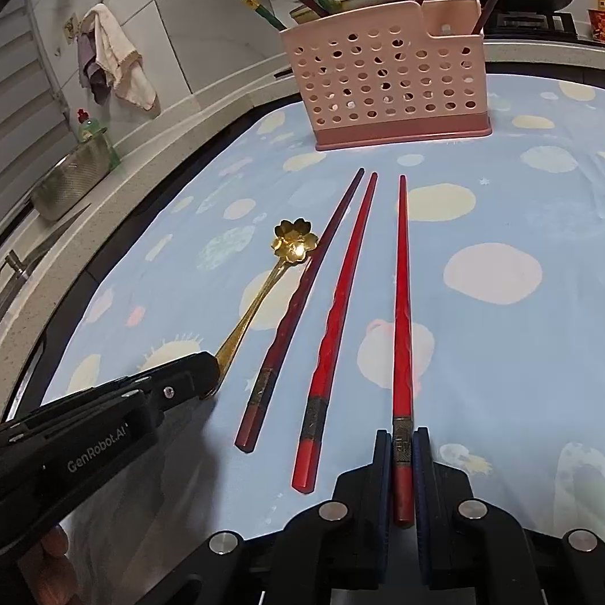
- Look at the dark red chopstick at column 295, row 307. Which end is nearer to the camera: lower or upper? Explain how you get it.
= Ends: upper column 362, row 168; lower column 242, row 451
Axis, lower to upper (right, down, forward): x=0.31, y=-0.73, z=0.61
Result: Lower
